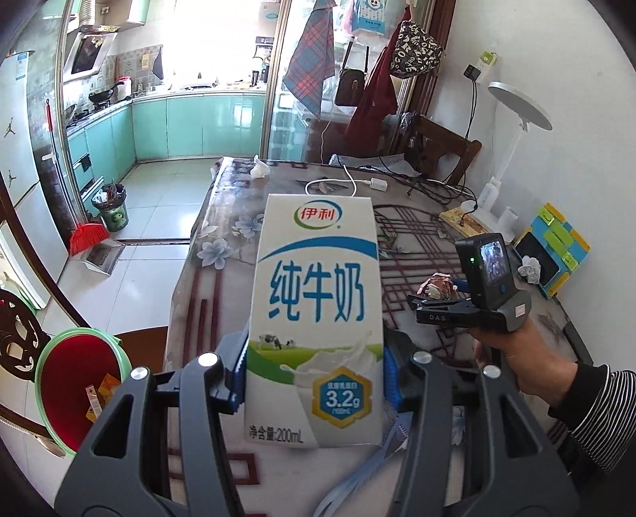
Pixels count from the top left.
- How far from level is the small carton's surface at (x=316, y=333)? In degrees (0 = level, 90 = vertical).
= 25 deg.
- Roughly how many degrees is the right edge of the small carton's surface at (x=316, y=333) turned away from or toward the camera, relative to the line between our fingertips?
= Away from the camera by 1 deg.
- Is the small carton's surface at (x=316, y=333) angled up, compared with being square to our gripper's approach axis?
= Yes.
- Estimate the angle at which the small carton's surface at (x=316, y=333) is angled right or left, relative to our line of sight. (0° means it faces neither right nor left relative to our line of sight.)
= Right by 2 deg.
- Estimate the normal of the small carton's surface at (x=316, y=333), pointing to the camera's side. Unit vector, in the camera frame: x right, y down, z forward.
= (0.03, -0.38, -0.92)
